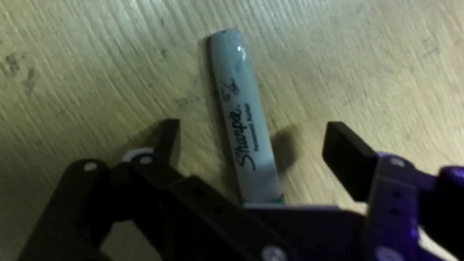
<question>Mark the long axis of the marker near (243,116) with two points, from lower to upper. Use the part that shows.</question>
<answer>(267,204) and (220,31)</answer>
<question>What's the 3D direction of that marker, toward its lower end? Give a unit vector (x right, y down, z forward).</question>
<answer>(0.25, 0.95, 0.21)</answer>
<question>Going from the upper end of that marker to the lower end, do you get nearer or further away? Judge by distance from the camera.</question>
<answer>Further away</answer>
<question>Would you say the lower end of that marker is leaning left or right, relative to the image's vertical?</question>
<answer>Right</answer>
